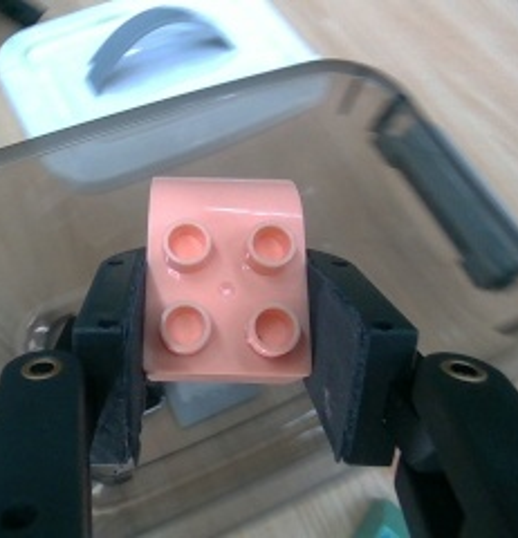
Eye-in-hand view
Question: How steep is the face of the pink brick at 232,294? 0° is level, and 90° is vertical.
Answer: 12°

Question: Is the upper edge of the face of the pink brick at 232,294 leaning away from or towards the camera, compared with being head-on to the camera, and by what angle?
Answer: Away by 12°

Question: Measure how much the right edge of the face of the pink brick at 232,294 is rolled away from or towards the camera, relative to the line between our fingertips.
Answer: Towards by 4°

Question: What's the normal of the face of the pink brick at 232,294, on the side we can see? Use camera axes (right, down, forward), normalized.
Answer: (0.10, -0.26, -0.96)

